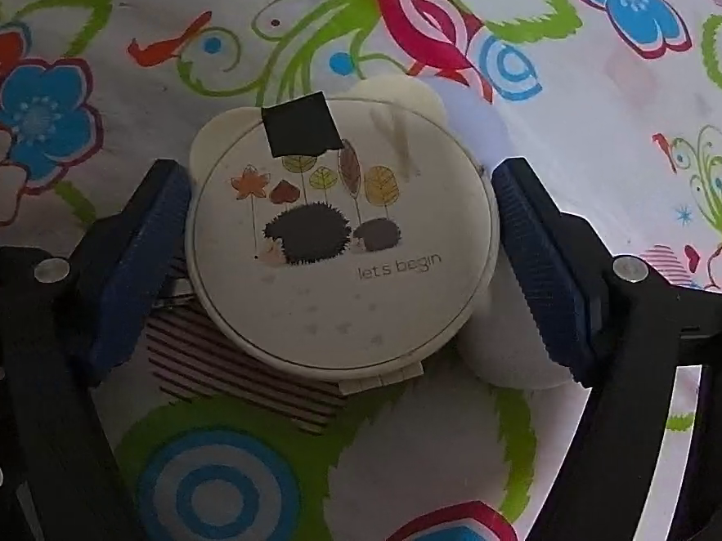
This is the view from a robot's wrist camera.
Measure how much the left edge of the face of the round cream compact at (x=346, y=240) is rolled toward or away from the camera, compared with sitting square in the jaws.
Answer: 5 deg away from the camera
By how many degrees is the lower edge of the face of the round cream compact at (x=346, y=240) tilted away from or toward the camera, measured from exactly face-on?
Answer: 19 deg toward the camera
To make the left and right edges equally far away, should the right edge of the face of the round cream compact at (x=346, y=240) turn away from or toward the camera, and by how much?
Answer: Turn it 5 deg away from the camera
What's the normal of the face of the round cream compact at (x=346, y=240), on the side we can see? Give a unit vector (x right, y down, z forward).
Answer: [-0.05, -0.27, -0.96]
